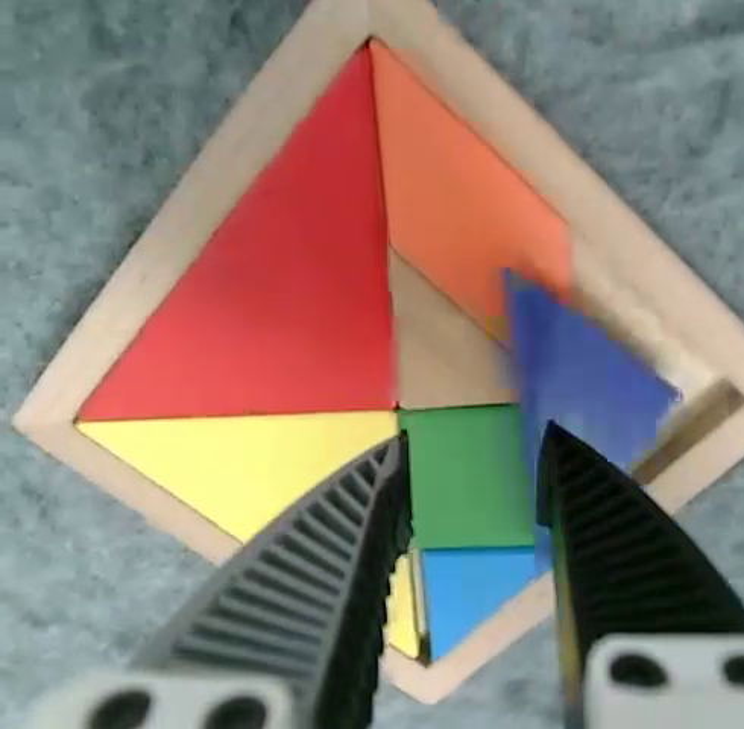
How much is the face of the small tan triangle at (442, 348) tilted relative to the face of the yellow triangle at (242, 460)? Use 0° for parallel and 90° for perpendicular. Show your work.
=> Normal (right, down, forward): [-0.16, 0.37, -0.92]
Other normal: [-0.16, 0.39, -0.91]
Result: 1°
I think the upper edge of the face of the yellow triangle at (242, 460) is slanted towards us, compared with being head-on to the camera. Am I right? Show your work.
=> Normal (right, down, forward): [-0.16, 0.39, -0.91]
Result: yes
